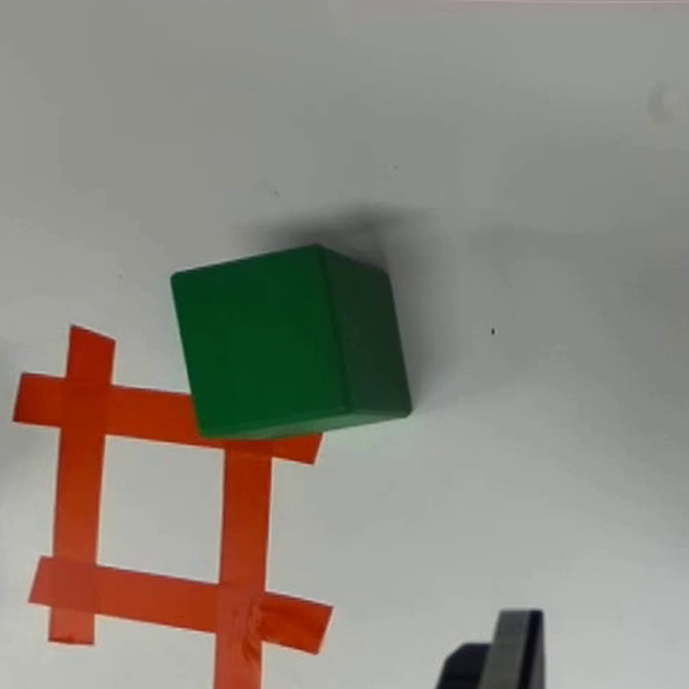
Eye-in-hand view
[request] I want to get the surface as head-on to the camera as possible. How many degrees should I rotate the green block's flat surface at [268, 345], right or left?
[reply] Turn it 28 degrees right.
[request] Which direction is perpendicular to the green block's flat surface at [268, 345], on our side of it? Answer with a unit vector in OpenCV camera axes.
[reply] (-0.41, -0.07, -0.91)
